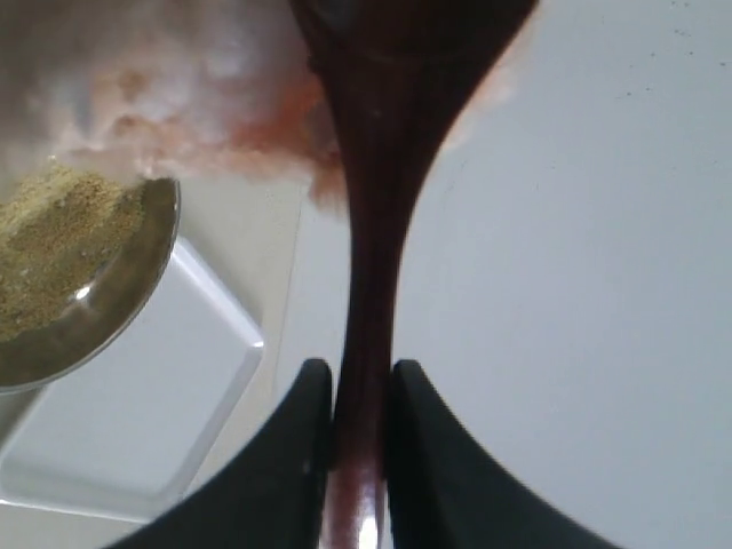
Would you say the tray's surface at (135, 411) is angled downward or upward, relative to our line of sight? downward
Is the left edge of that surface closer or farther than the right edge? closer
